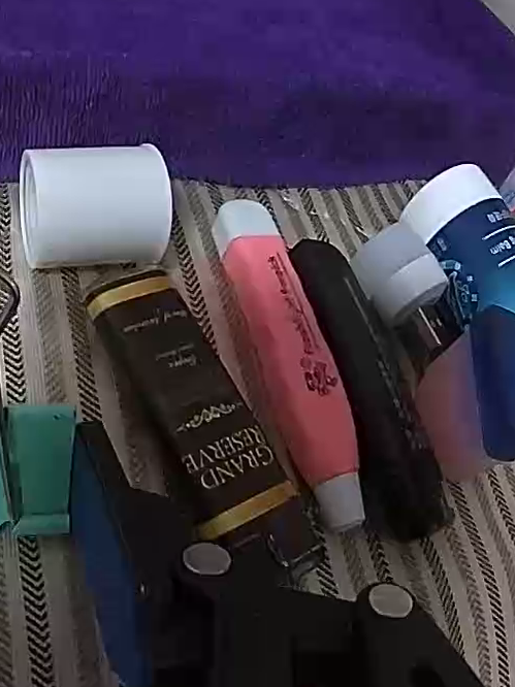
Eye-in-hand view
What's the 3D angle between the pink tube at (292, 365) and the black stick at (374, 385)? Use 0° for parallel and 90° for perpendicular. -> 2°
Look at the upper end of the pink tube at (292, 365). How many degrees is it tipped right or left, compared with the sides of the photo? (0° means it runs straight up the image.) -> 20° left
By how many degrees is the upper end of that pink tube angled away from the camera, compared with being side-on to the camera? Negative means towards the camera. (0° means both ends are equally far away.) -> 21
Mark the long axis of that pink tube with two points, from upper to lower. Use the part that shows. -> (226, 202) and (344, 532)
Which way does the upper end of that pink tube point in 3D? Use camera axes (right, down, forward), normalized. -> x=-0.33, y=-0.86, z=0.38
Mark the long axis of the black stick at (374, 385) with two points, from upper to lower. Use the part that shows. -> (313, 233) and (419, 540)
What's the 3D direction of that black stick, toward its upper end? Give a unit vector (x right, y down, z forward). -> x=-0.30, y=-0.87, z=0.39
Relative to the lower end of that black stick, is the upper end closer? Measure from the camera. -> no
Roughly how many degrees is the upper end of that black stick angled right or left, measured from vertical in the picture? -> 19° left
